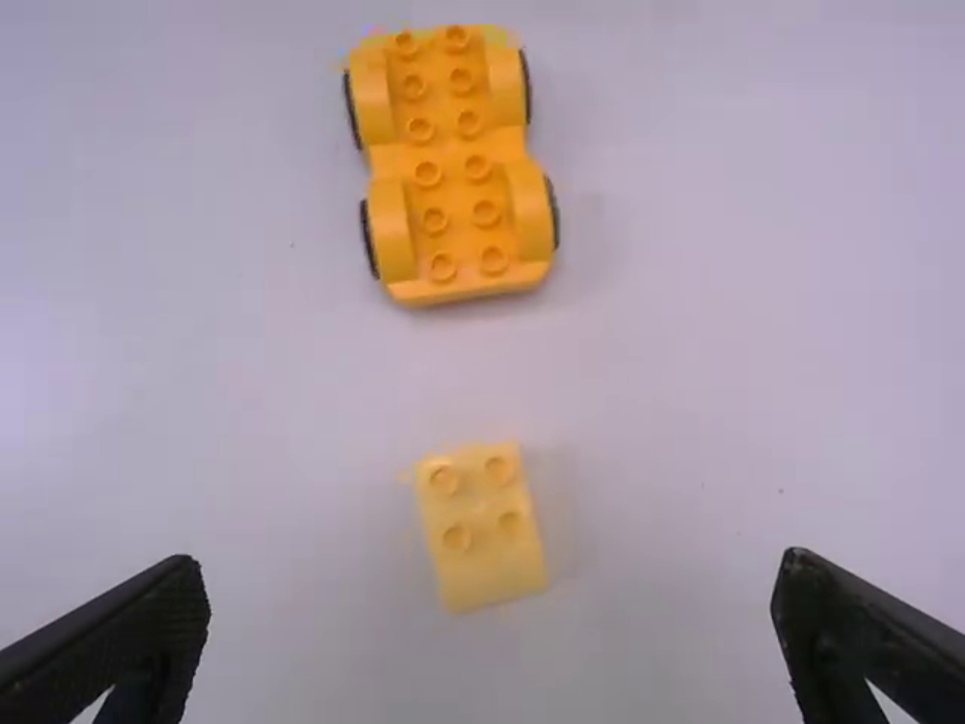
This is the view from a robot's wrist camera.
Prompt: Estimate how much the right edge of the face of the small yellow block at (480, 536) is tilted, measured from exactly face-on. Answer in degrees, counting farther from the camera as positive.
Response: 1

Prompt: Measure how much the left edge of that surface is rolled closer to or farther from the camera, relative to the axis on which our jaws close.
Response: closer to the camera by 2 deg

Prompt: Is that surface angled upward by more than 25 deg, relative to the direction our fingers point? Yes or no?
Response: yes

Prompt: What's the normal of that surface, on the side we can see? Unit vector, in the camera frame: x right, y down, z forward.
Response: x=0.03, y=-0.16, z=-0.99

